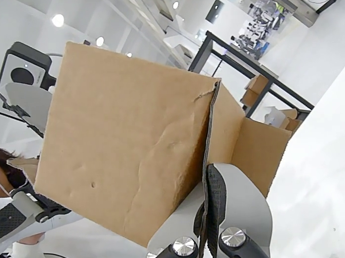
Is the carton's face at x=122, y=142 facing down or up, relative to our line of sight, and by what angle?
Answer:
5° up
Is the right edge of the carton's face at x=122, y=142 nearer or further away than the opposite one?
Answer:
nearer
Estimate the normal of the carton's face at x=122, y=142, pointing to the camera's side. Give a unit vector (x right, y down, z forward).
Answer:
[-0.41, -0.13, -0.91]
